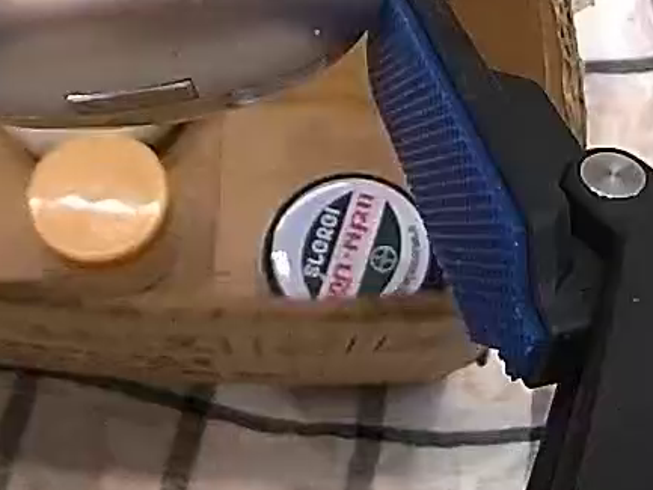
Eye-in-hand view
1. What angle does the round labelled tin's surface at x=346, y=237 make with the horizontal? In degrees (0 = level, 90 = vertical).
9°
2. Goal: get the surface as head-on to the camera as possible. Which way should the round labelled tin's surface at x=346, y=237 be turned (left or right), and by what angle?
Turn it left by 10°
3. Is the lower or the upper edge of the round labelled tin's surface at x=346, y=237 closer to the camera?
The lower edge
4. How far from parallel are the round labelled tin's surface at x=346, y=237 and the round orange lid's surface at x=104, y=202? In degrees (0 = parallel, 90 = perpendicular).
6°
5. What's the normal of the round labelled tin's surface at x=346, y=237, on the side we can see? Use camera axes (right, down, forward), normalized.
[0.15, -0.28, -0.95]
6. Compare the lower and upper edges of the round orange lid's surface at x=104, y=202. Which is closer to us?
The lower edge
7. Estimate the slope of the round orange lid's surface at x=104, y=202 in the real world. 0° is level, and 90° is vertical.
3°
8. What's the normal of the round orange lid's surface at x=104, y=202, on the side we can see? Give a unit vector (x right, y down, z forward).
[0.06, -0.22, -0.97]
